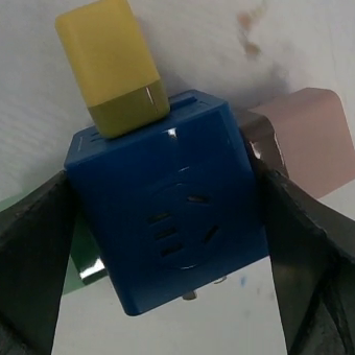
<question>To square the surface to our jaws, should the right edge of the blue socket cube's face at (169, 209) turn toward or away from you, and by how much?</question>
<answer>turn it 10° toward me</answer>
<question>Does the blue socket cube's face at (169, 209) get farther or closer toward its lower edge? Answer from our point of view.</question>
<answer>farther</answer>
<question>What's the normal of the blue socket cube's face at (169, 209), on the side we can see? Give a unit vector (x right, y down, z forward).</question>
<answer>(0.15, 0.36, -0.92)</answer>
